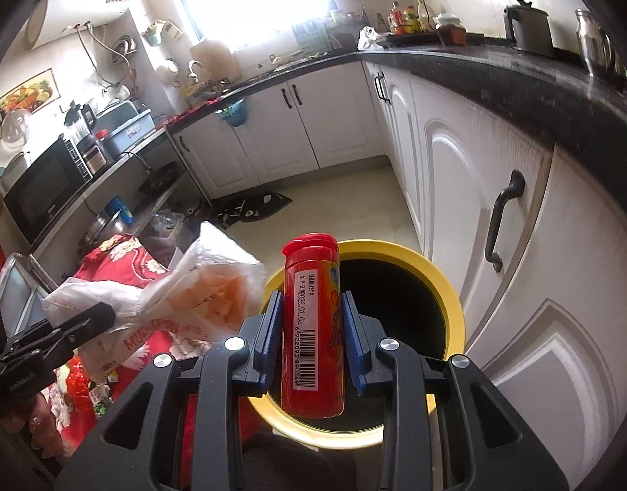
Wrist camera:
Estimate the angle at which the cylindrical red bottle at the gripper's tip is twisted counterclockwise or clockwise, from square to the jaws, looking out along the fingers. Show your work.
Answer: Ends: upper (x=312, y=233); lower (x=311, y=419)
Axis, lower to upper (right, down, forward): (0.00, -0.89, 0.45)
Fingers: (-0.01, -0.28, 0.96)
Result: 0°.
